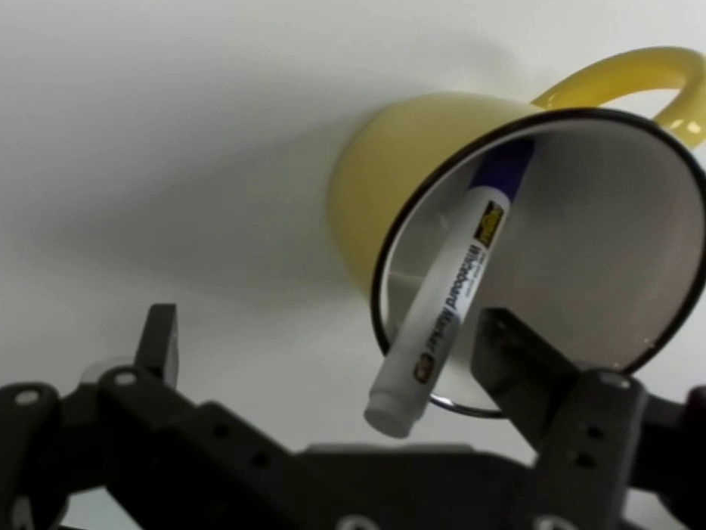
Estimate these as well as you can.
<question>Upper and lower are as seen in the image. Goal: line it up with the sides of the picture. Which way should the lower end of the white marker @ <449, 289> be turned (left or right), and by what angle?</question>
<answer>Turn it right by 24°.</answer>
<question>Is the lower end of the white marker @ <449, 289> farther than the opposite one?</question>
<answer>No.</answer>
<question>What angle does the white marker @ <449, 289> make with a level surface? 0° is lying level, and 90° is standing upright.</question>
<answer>41°.</answer>
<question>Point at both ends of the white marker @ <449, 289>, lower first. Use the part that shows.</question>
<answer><384, 433> and <517, 136></answer>
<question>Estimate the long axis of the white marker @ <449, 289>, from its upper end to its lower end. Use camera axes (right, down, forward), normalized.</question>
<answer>[-0.41, 0.76, -0.50]</answer>
